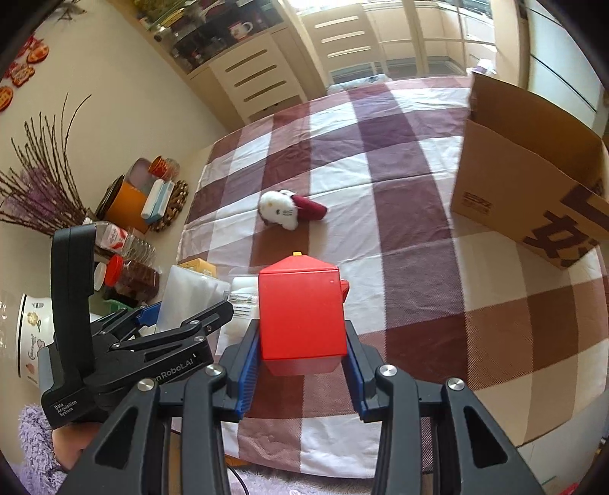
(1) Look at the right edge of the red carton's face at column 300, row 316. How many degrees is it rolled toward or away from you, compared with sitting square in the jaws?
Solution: 1° toward me
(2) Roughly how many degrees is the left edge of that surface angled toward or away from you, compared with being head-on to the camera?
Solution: 0°
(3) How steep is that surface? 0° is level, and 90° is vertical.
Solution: 23°
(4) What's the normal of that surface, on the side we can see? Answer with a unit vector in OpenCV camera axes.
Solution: [0.01, -0.40, -0.92]
